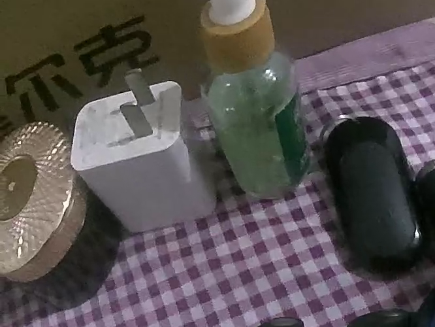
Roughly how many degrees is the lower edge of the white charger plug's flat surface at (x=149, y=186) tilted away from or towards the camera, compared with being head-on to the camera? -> Away by 57°
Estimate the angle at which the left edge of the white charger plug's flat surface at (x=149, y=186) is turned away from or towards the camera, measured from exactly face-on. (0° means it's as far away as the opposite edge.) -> Towards by 1°
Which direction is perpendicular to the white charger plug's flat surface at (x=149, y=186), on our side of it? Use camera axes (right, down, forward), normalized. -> (0.08, 0.81, -0.58)
